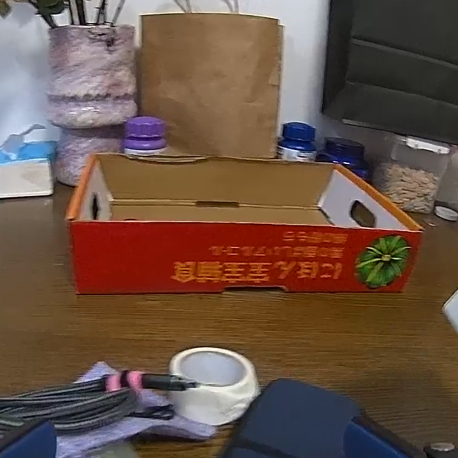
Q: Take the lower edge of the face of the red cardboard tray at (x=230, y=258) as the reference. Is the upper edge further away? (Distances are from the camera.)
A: No.
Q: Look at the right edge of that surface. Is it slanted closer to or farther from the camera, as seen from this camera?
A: Farther.
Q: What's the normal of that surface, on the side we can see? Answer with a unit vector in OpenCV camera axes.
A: (0.17, 0.45, -0.88)
